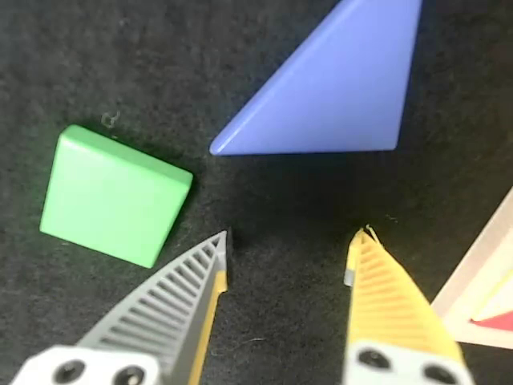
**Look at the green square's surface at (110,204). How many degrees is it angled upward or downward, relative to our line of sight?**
37 deg downward

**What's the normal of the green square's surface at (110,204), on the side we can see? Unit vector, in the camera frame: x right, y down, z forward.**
(0.02, 0.55, -0.84)

